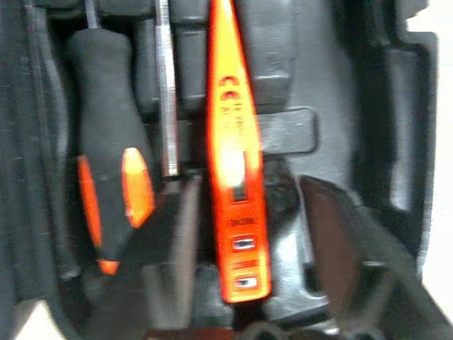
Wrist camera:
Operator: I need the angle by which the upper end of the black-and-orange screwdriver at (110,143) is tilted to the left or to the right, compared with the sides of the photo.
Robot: to the left by 6 deg
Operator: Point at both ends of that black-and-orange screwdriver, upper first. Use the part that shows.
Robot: (97,0) and (123,272)
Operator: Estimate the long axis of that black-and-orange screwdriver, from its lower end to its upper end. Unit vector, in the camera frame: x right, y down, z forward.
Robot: (-0.08, -1.00, -0.05)
